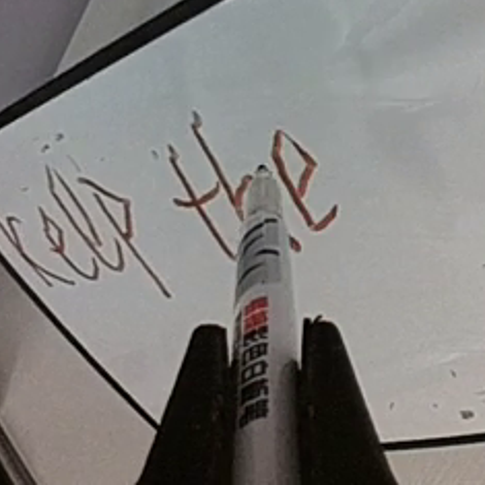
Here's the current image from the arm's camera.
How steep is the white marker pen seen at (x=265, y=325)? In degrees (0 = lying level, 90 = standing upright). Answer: 35°
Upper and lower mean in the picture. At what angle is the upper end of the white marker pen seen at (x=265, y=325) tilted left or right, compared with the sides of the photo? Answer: 0°
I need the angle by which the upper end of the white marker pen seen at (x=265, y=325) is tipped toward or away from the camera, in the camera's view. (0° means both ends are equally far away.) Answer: away from the camera by 68°
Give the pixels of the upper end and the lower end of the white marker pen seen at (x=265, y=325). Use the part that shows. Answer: (x=264, y=166) and (x=265, y=484)
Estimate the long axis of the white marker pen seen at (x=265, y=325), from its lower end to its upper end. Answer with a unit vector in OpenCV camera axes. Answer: (0.03, -0.36, 0.93)
